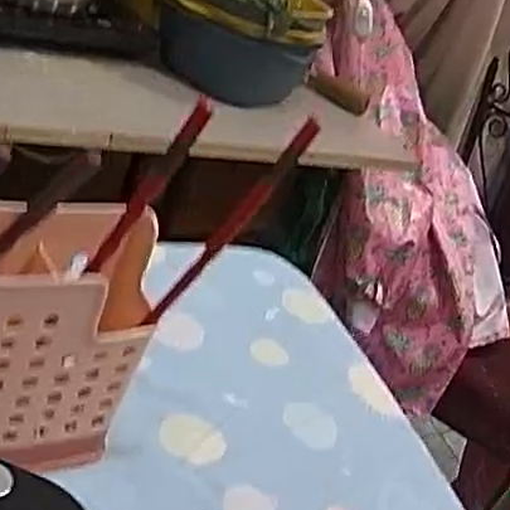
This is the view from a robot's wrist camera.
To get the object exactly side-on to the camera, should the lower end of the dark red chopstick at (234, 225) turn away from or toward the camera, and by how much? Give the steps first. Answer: Ends: lower (144, 325); upper (318, 120)
Axis, upper to lower (right, down, forward): [-0.65, 0.69, 0.33]
Result: turn it 19 deg toward the camera
